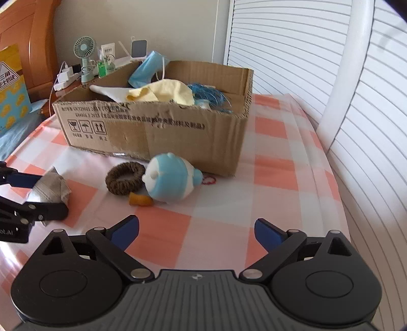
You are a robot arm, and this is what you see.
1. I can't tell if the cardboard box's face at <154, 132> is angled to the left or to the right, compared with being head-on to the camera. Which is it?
To the left
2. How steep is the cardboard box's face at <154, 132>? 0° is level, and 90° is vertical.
89°
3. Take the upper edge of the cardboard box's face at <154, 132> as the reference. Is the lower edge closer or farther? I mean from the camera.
Farther
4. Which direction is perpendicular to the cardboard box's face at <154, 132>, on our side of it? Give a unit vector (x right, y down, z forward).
(-0.23, 0.65, -0.73)
